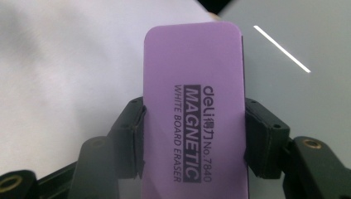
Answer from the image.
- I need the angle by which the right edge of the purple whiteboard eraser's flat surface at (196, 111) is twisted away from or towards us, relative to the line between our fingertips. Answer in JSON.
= {"direction": "towards", "degrees": 8}
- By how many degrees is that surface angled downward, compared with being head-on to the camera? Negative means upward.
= -4
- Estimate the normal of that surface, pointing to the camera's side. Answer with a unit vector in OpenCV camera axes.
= [-0.13, -0.14, -0.98]
